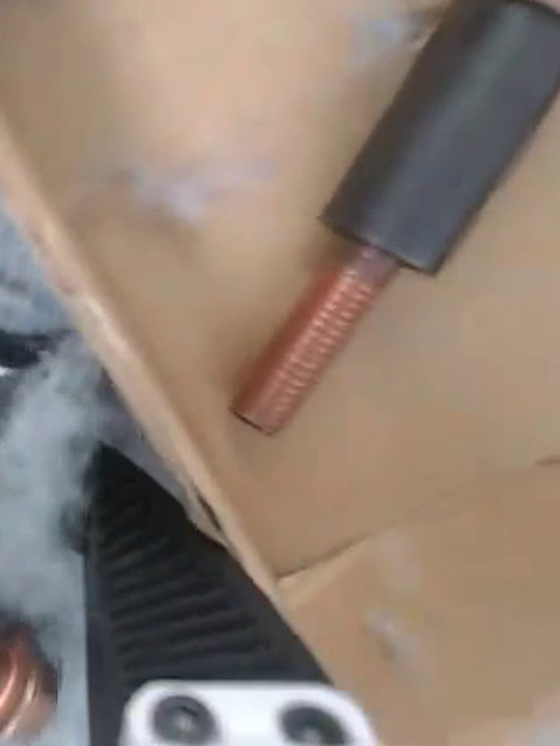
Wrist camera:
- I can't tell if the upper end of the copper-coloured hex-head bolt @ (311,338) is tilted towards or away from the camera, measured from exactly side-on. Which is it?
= Towards
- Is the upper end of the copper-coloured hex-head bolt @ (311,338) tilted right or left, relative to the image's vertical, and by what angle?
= Right by 37 degrees
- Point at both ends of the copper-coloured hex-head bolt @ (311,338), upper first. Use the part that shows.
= (378,248) and (248,423)
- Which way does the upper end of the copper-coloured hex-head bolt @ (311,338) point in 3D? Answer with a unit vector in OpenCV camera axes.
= (0.56, -0.80, -0.22)
